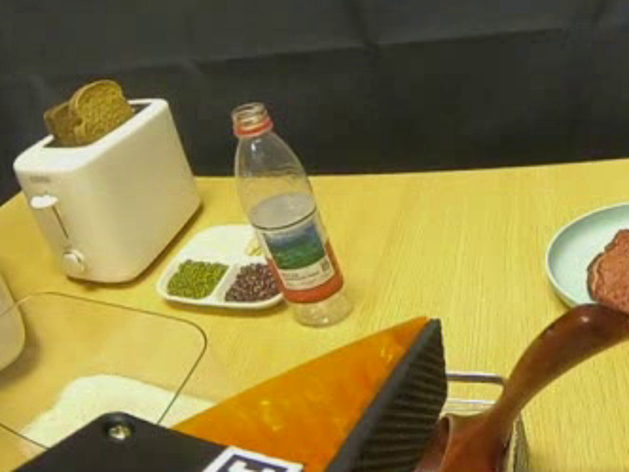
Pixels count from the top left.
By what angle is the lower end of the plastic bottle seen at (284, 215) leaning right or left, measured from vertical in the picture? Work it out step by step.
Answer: Ends: lower (330, 324); upper (247, 104)
Result: Right by 21°
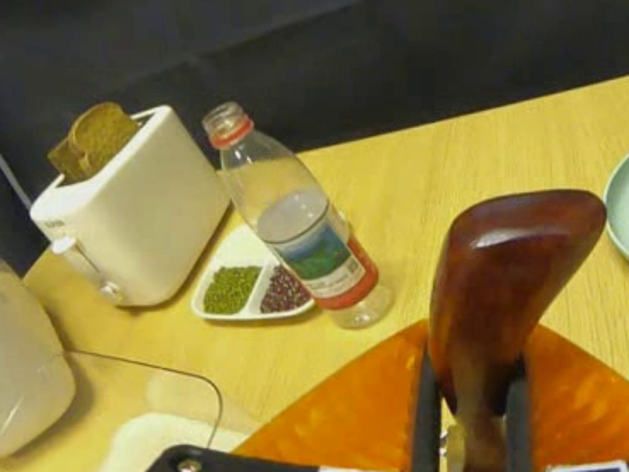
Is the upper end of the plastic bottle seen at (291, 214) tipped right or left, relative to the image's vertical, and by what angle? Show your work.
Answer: Ends: upper (216, 106); lower (375, 317)
Result: Left by 37°
